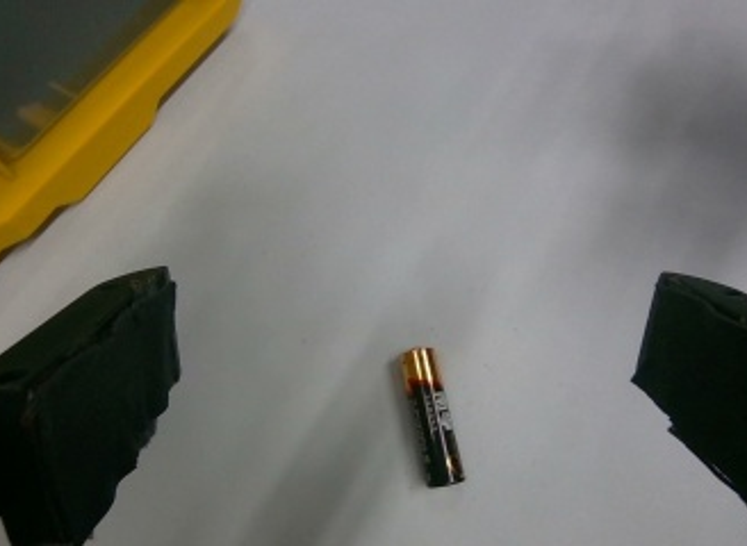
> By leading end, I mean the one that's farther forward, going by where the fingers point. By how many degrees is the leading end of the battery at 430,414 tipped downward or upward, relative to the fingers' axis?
Up by 51°.
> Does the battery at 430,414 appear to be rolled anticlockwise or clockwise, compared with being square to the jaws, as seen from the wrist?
Anticlockwise.
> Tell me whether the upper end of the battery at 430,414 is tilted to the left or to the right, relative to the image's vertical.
Left.
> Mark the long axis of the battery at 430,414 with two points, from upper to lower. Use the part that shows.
412,348 and 449,485
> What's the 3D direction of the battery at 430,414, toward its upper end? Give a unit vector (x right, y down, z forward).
x=-0.23, y=-0.91, z=0.33
